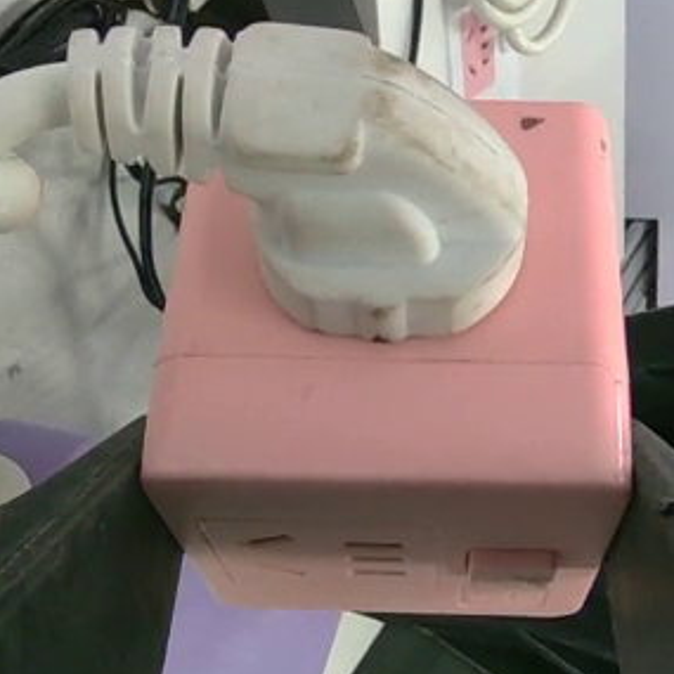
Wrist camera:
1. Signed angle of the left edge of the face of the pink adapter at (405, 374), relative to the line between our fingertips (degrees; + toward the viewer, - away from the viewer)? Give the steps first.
Normal (right, down, forward): x=-0.03, y=-0.37, z=-0.93
Line between the fingertips: x=1.00, y=0.01, z=-0.10
Result: 3
